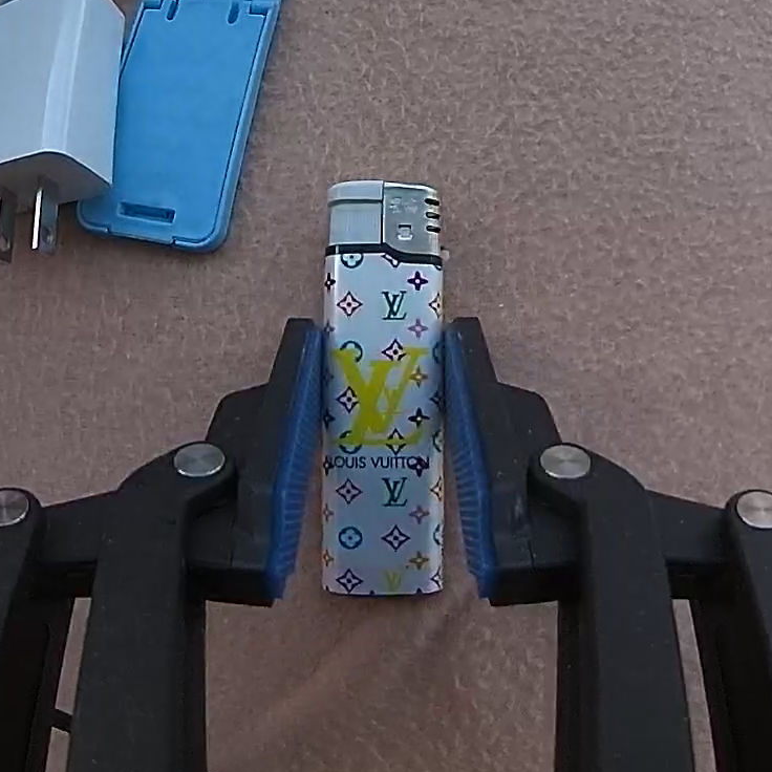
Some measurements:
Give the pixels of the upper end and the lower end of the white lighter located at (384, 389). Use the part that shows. (383, 180) and (385, 596)
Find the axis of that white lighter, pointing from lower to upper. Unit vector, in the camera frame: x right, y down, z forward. (-0.01, -1.00, -0.02)
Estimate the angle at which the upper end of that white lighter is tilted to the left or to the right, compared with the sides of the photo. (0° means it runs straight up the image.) 0 degrees
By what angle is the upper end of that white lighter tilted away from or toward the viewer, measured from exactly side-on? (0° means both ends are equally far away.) Toward the viewer by 2 degrees
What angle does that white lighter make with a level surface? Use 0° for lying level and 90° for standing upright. 3 degrees
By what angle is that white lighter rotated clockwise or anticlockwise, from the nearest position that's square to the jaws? 0 degrees
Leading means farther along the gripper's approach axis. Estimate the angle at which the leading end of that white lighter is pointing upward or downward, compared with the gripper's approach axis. Upward by 57 degrees
